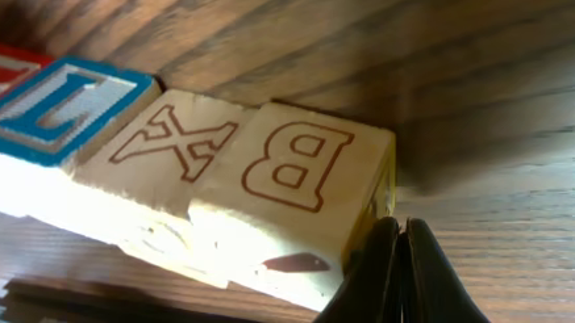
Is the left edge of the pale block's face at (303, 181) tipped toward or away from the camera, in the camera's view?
away
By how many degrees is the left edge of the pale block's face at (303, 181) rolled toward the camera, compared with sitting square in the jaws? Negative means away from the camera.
1
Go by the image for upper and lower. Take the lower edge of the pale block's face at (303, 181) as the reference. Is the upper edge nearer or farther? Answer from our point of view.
farther
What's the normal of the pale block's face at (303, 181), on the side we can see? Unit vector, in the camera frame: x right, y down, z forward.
[-0.18, -0.58, -0.79]
